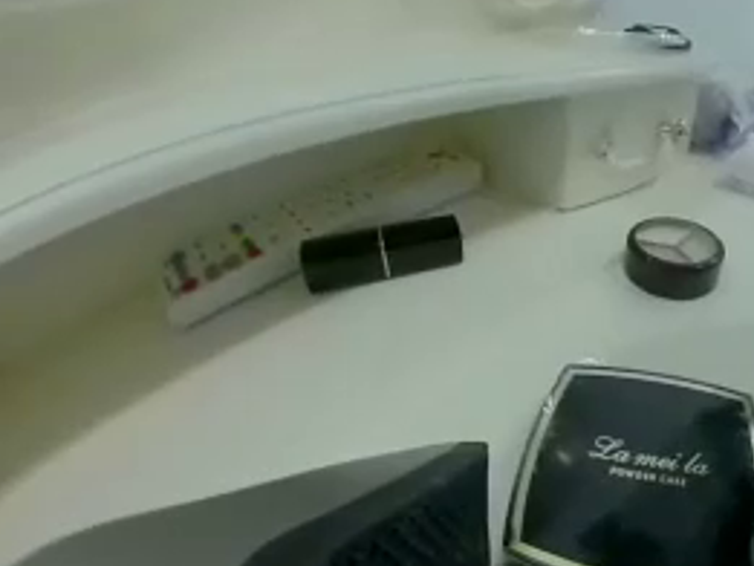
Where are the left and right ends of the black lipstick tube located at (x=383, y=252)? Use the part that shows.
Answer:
(x=301, y=269) and (x=461, y=236)
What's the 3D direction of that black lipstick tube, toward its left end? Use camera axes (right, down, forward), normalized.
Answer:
[-0.97, 0.22, 0.04]
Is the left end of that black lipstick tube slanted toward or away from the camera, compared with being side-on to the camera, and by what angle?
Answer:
away from the camera by 1°
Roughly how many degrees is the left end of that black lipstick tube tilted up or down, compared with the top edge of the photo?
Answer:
down by 12°
